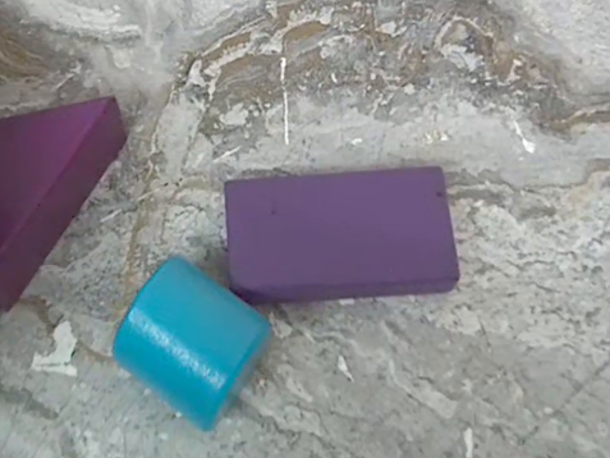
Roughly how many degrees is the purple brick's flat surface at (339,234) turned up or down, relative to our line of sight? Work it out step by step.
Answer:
Normal (right, down, forward): [0.05, -0.31, -0.95]
Result: 18° up
